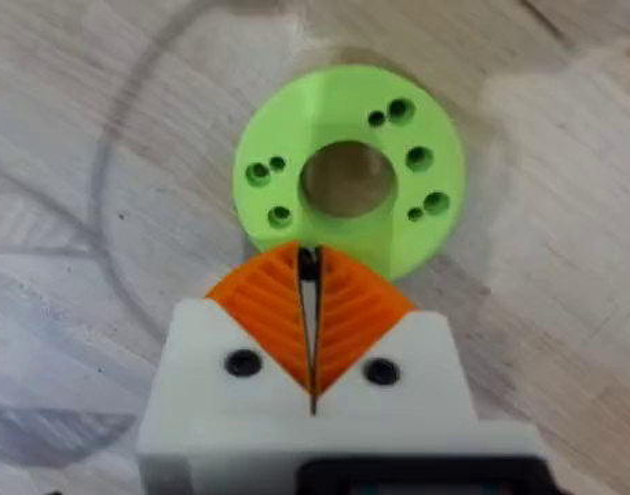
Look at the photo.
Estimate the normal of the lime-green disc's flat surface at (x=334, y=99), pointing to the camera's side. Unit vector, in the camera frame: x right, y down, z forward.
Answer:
[-0.03, 0.39, -0.92]
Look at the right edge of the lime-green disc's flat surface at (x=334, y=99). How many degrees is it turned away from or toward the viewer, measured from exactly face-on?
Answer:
0°
